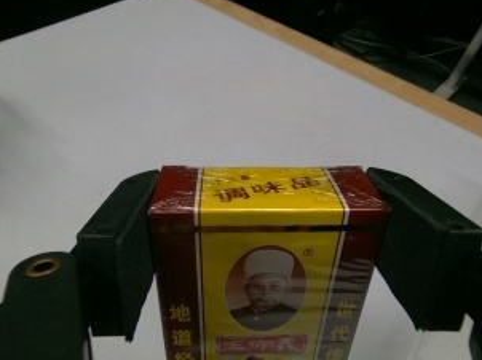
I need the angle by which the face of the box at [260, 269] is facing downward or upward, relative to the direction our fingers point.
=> 7° downward
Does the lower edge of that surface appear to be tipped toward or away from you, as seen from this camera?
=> Away from me
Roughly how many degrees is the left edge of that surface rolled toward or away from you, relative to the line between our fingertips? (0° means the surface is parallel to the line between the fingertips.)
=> 2° toward me
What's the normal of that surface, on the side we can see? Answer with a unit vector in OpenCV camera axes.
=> x=0.06, y=0.44, z=-0.89
